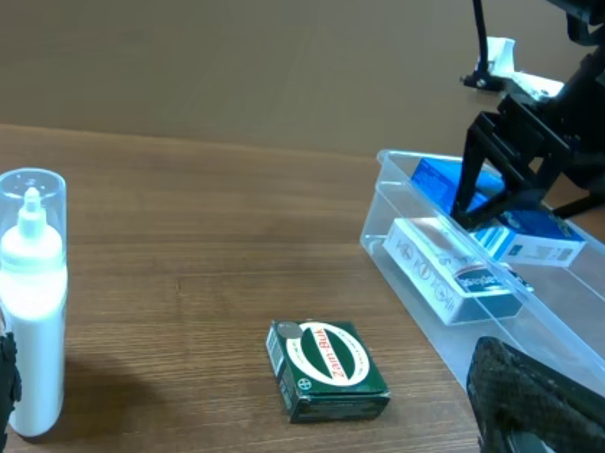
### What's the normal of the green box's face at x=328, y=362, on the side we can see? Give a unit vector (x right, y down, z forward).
[0.25, -0.83, -0.51]

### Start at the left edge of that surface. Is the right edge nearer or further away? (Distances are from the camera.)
Further away

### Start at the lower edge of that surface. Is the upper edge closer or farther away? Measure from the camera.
Farther away

